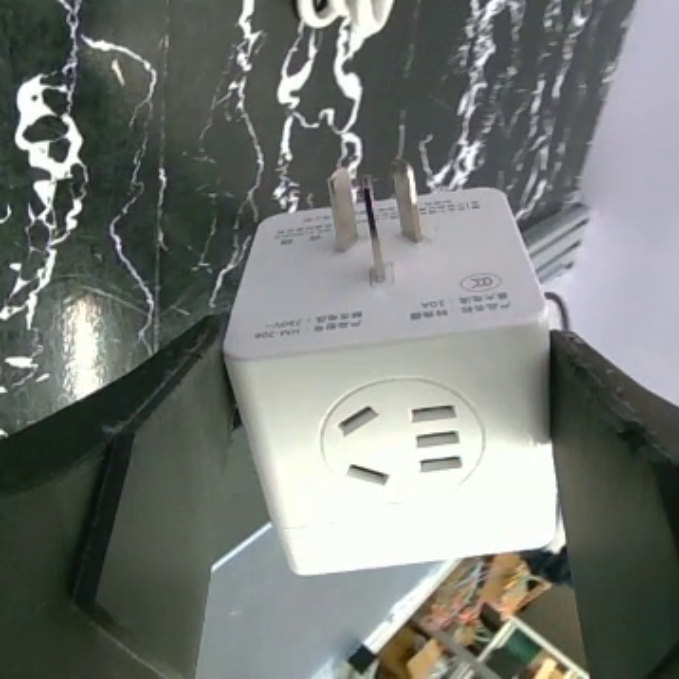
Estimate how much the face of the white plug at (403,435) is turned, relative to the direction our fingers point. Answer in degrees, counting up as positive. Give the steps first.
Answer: Normal (right, down, forward): [-0.05, 0.59, -0.81]
Fingers: [0.06, -0.85, 0.53]
Result: 22
